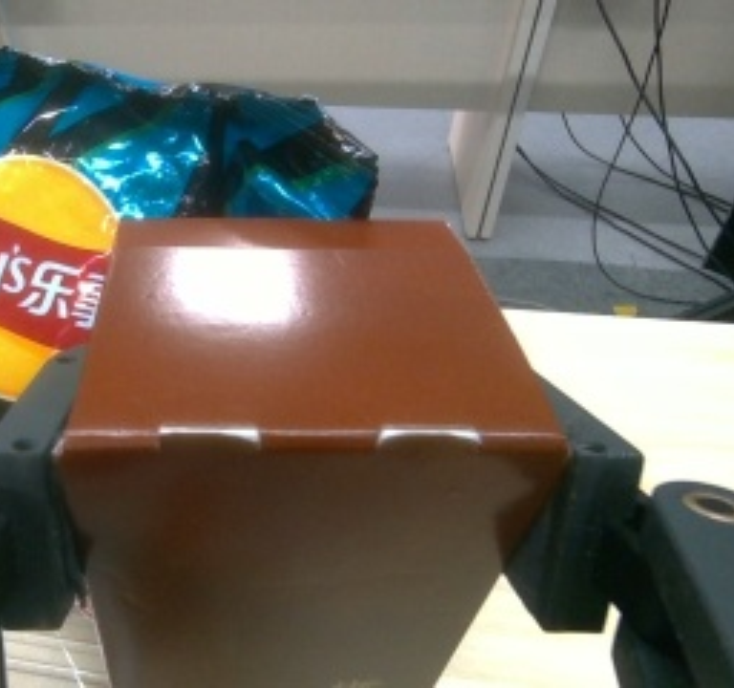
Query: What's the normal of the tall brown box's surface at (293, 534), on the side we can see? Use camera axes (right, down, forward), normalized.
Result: (0.20, 0.60, -0.78)
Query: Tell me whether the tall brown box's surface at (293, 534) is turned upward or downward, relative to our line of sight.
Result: Downward
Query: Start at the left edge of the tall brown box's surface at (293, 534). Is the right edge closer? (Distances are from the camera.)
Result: No
